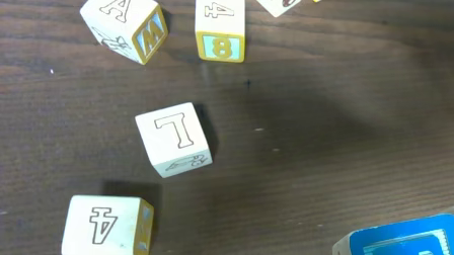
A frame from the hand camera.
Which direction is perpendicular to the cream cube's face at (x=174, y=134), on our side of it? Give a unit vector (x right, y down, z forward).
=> (-0.01, -0.36, -0.93)
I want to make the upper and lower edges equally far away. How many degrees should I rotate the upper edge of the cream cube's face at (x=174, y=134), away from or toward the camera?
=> turn it toward the camera by 20°
